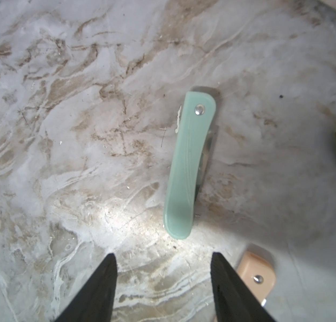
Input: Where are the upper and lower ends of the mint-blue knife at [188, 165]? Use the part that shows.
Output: [203, 92] and [172, 237]
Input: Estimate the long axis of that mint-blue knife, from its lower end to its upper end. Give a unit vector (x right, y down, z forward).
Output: x=0.21, y=-0.97, z=-0.13
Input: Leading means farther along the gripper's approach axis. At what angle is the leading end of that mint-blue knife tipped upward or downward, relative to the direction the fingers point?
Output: 71° up
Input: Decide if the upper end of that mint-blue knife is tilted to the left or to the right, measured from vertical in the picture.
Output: Right
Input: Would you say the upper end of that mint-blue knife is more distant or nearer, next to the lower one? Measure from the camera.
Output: Nearer
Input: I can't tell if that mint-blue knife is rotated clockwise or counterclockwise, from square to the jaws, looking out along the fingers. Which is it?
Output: CW
